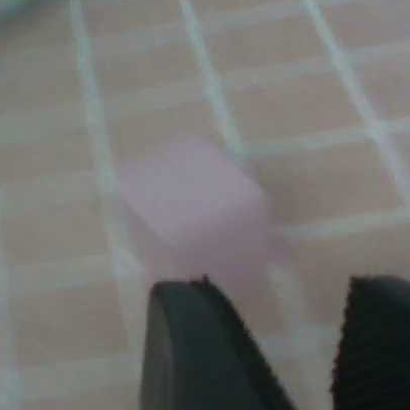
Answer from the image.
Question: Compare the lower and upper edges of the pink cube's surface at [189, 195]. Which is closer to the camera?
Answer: the lower edge

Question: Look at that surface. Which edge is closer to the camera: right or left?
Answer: the right edge

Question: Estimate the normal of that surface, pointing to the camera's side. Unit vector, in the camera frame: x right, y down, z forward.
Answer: [-0.16, -0.65, -0.74]

